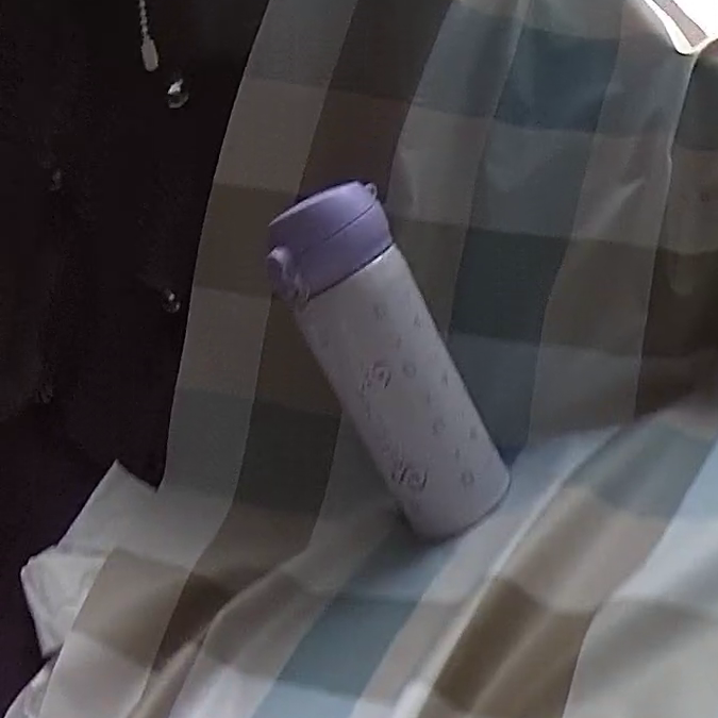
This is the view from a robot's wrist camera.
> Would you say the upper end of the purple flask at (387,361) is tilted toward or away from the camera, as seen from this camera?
toward
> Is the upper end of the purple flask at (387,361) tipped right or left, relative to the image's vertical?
left
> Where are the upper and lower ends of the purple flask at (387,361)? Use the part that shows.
(311,194) and (475,525)
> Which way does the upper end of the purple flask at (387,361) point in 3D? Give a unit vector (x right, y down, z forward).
(-0.48, -0.85, -0.22)
